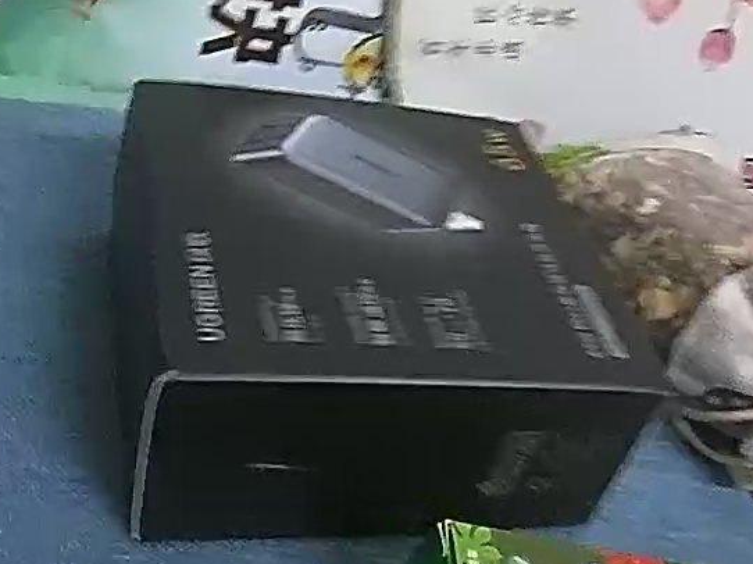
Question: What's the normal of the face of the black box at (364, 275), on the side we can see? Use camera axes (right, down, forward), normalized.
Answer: [0.26, -0.75, -0.61]

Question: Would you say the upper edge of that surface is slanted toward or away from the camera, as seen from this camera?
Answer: Away from the camera

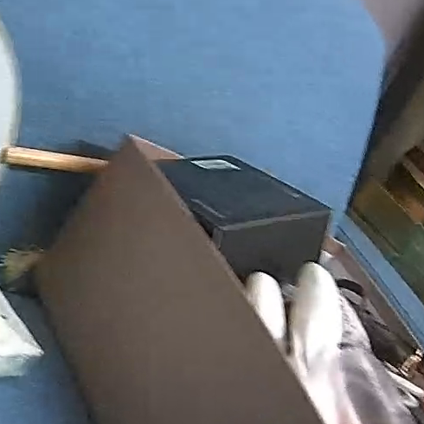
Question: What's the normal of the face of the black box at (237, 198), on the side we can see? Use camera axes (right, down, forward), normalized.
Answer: [0.20, -0.91, -0.35]

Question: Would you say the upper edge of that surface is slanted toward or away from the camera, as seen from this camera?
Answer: Away from the camera

